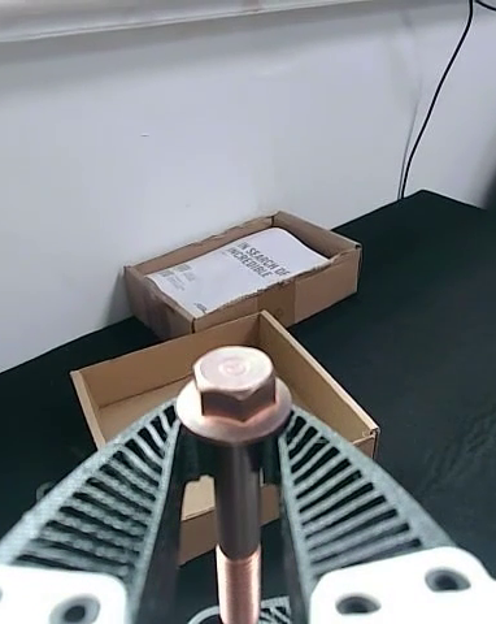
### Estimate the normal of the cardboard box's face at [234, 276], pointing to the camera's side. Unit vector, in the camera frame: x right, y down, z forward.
(-0.01, -0.83, -0.55)

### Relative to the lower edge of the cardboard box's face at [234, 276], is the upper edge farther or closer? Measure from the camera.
Farther

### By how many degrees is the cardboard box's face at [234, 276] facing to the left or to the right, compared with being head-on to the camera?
3 degrees to the left

